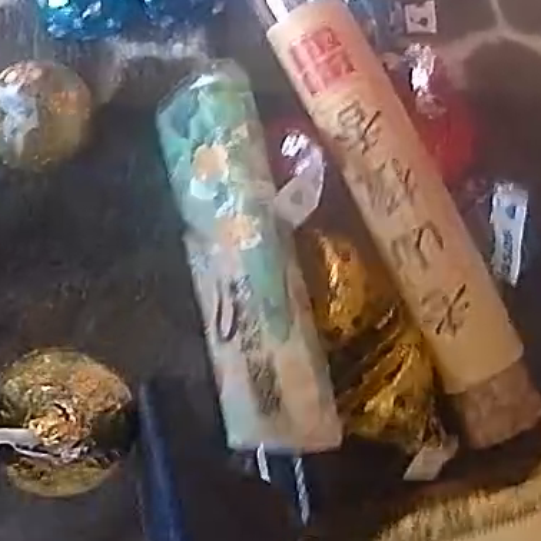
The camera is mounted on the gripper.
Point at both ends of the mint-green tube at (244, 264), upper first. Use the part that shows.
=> (191, 70) and (292, 460)
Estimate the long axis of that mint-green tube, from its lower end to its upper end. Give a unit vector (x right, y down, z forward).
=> (-0.26, -0.95, 0.19)
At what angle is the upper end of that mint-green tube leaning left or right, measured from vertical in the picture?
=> 15 degrees left
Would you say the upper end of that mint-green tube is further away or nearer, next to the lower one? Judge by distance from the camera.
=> Further away
